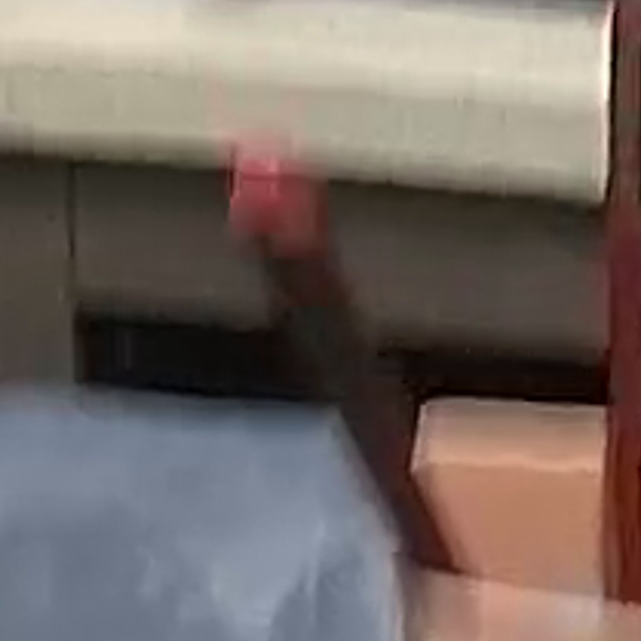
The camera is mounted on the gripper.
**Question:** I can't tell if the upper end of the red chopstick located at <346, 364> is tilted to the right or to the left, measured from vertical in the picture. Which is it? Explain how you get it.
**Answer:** Ends: upper <252, 149>; lower <445, 578>
Result: Left.

